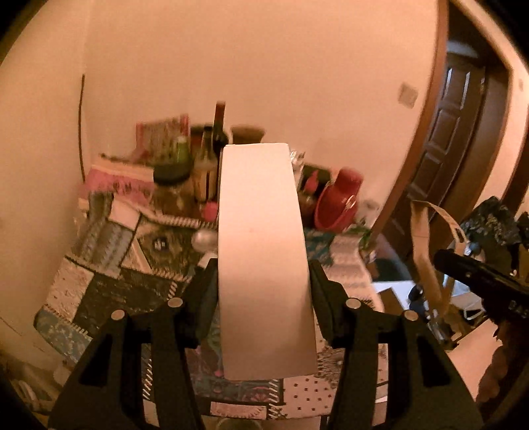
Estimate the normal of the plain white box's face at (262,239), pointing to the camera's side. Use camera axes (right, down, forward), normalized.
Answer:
x=0.04, y=-0.44, z=-0.90
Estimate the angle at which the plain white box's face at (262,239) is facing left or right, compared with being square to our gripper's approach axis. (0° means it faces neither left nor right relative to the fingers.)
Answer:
right by 2 deg
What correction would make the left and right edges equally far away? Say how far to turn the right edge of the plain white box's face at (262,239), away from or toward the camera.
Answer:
turn it toward the camera by 2 deg
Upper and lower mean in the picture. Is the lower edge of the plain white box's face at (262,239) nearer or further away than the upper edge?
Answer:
nearer
